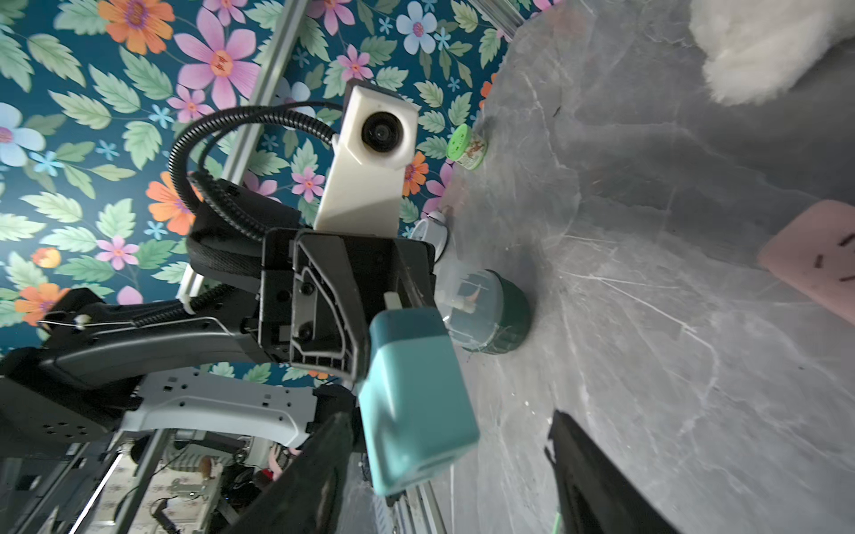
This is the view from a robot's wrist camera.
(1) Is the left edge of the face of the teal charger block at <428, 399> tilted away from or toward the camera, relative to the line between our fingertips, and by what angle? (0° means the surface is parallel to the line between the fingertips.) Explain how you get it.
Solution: Normal (right, down, forward): x=0.16, y=-0.55, z=-0.82
Line between the fingertips: x=1.00, y=0.01, z=-0.05
Result: 11° toward
